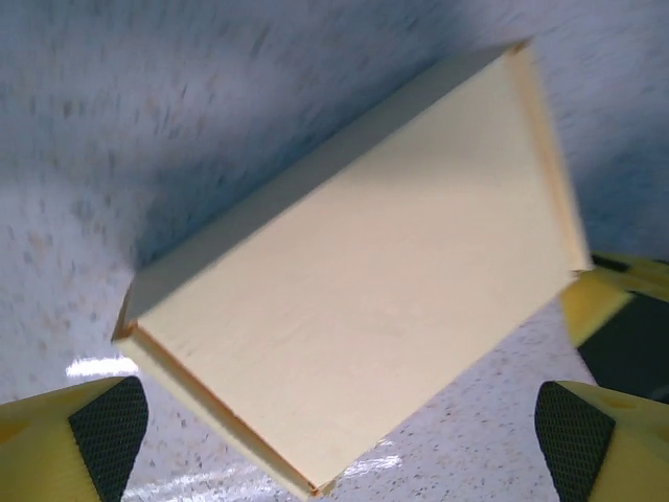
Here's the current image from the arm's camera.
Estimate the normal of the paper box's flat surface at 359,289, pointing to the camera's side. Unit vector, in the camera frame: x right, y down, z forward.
x=0.34, y=0.30, z=-0.89
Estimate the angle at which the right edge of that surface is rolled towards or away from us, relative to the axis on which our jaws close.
away by 21°
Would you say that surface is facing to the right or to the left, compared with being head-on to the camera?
right
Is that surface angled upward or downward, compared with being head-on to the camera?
down
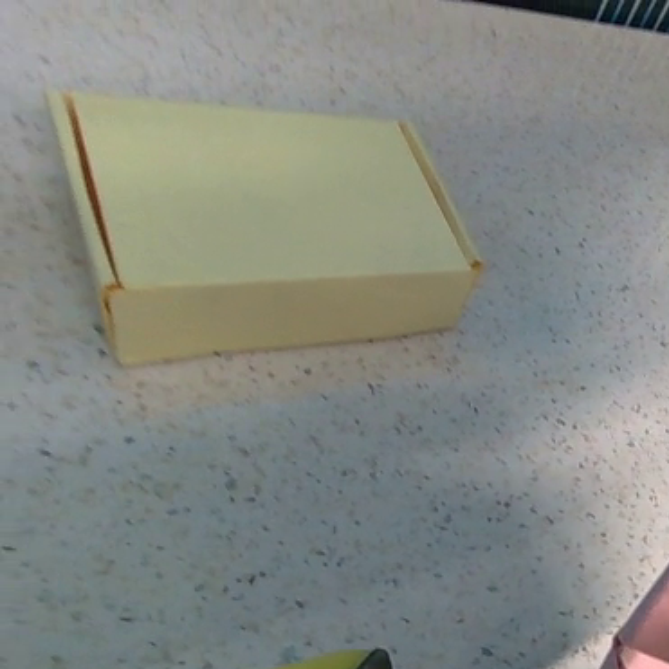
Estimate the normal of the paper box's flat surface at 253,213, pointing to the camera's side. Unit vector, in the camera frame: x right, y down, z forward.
x=0.18, y=-0.61, z=-0.77
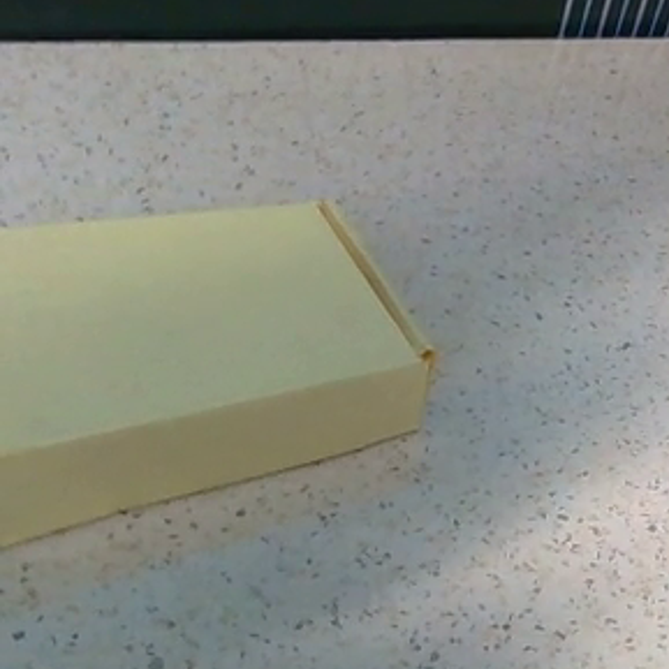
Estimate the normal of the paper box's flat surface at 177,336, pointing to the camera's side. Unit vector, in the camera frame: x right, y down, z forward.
x=0.10, y=-0.71, z=-0.70
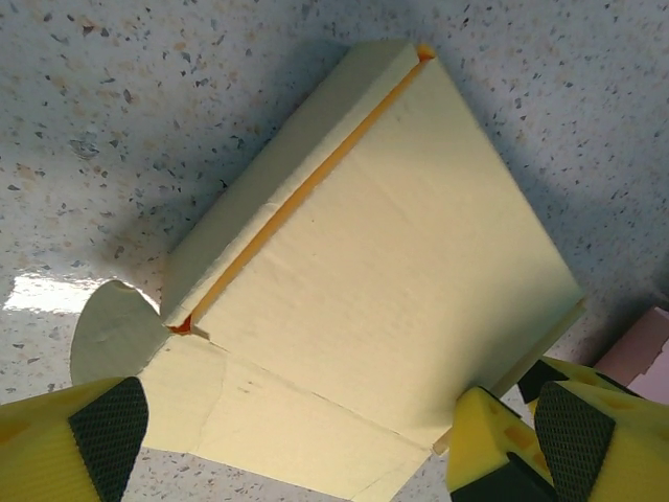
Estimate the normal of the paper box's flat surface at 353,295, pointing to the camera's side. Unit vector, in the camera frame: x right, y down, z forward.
x=0.39, y=0.42, z=-0.82
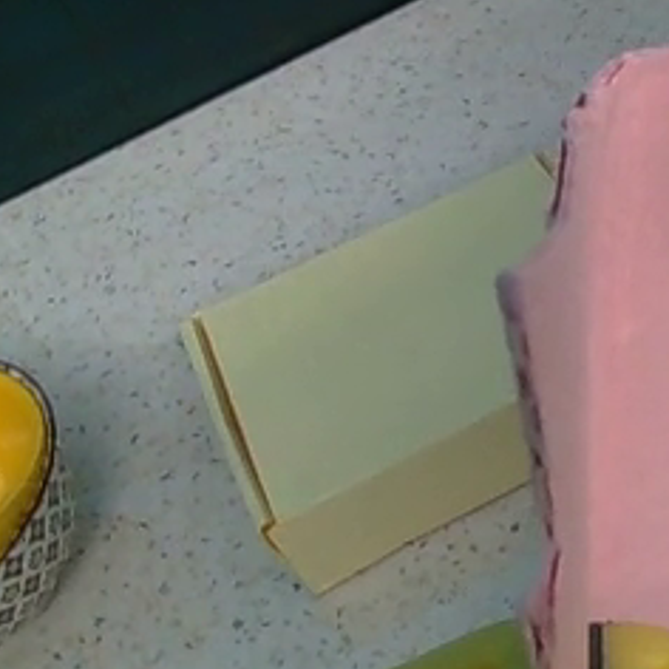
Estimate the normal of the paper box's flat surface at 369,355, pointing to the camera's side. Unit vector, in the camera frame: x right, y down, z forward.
x=-0.31, y=-0.61, z=-0.73
